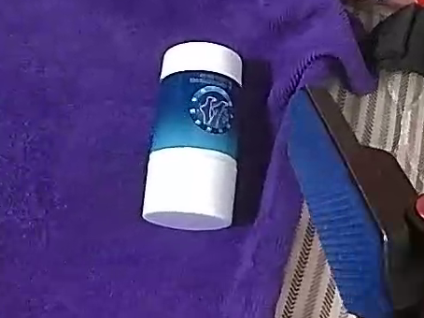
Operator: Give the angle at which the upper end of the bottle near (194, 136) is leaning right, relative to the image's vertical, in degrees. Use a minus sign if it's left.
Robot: 6
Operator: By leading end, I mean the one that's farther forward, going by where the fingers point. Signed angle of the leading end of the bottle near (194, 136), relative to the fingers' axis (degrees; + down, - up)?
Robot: -37
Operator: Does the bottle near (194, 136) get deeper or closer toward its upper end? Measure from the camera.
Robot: Deeper.
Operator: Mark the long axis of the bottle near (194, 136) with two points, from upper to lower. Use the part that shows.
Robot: (202, 42) and (184, 230)
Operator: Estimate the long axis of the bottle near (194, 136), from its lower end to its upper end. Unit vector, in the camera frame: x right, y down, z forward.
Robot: (0.07, -0.95, 0.29)
